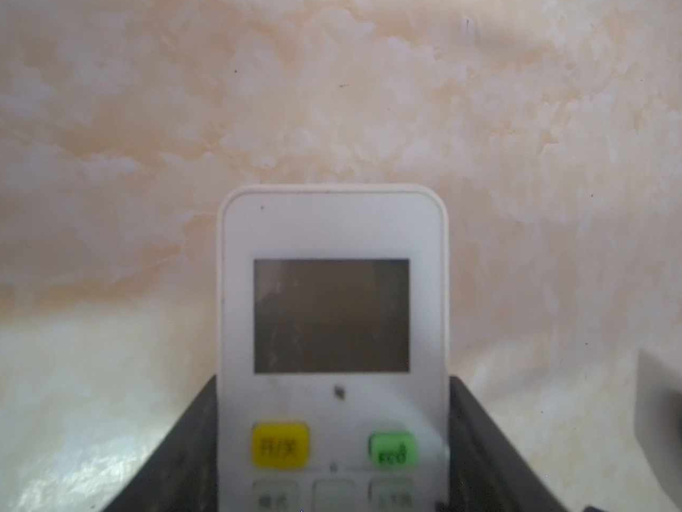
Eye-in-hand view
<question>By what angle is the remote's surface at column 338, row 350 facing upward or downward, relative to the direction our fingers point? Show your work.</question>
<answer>Normal (right, down, forward): x=0.06, y=0.12, z=-0.99
Fingers: x=-0.03, y=-0.59, z=0.81
Result: 29 degrees upward</answer>
